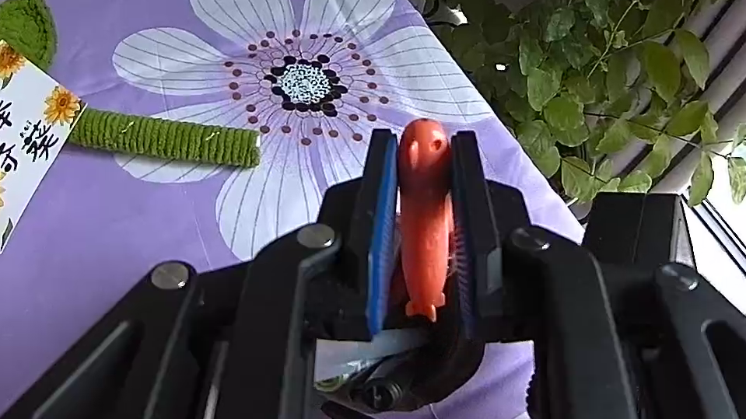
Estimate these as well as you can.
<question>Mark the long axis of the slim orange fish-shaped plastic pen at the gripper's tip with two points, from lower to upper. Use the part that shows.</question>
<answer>(426, 321) and (423, 119)</answer>
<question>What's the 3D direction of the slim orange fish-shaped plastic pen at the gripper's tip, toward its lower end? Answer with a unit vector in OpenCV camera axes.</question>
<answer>x=0.03, y=0.92, z=0.38</answer>
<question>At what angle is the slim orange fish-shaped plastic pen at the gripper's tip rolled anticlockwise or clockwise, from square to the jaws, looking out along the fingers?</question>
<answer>1 deg anticlockwise.</answer>
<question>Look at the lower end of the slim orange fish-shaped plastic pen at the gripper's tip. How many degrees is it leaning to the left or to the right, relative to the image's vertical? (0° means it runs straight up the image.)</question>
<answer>1 deg right.</answer>
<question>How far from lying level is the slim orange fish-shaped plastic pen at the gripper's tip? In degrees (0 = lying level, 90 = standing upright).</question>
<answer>44 deg.</answer>
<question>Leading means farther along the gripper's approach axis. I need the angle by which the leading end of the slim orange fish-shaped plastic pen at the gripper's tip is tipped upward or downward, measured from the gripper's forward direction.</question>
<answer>75 deg up.</answer>
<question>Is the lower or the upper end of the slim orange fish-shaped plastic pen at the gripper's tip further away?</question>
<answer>Lower.</answer>
